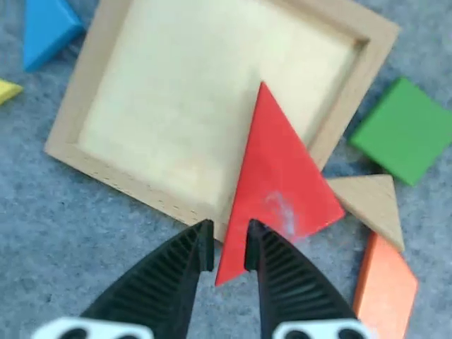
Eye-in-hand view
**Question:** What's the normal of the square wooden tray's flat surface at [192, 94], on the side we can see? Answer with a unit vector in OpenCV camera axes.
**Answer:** [-0.07, 0.15, -0.99]

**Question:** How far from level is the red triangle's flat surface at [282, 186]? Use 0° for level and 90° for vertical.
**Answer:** 3 degrees

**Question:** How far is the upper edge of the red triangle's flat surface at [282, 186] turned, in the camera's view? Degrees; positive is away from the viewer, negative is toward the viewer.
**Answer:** -16

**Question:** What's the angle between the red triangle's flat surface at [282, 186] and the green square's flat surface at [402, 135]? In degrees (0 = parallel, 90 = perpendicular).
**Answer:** 4 degrees

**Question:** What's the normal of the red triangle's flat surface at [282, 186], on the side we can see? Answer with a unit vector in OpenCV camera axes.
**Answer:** [-0.10, 0.23, -0.97]

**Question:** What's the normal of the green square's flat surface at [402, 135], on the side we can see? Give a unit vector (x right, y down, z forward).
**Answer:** [-0.10, 0.17, -0.98]

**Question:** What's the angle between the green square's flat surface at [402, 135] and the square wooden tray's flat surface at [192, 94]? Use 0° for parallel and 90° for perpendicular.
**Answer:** 2 degrees

